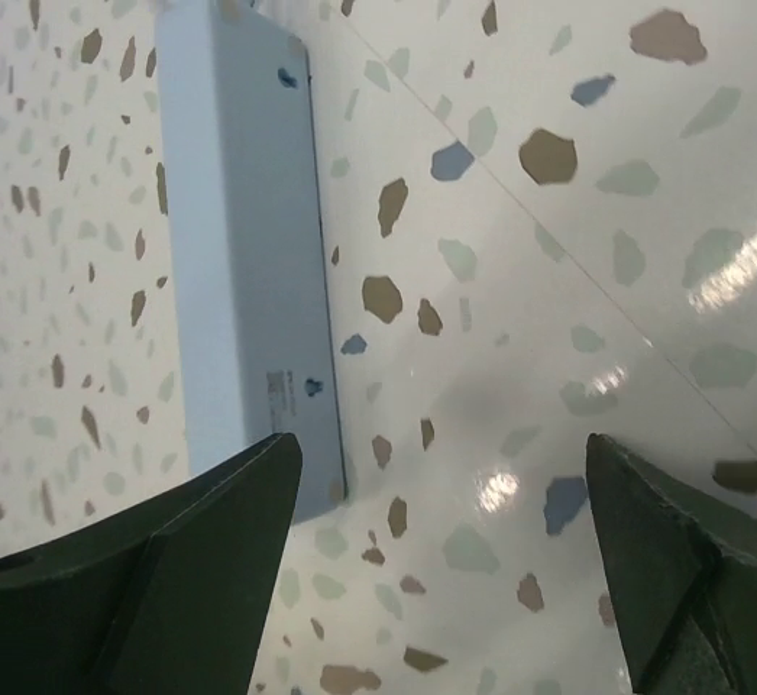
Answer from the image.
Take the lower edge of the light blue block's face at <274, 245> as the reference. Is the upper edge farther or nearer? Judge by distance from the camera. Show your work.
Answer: Normal (right, down, forward): x=0.77, y=-0.11, z=-0.63
Result: farther
